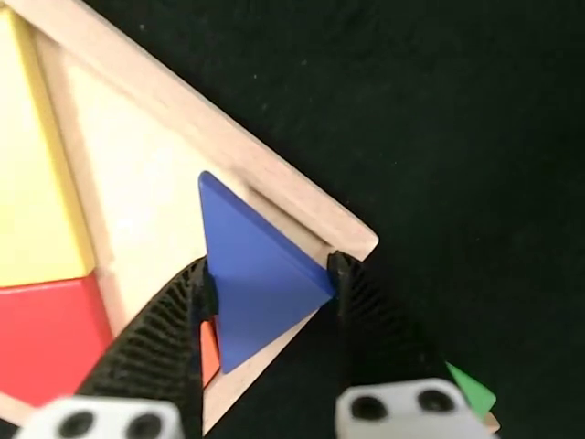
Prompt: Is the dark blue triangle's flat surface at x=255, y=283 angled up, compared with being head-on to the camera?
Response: Nope.

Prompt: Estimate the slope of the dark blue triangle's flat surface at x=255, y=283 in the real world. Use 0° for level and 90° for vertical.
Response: 8 degrees.

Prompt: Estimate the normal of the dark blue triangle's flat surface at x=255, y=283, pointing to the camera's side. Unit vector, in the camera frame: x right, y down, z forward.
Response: [-0.03, 0.42, -0.91]

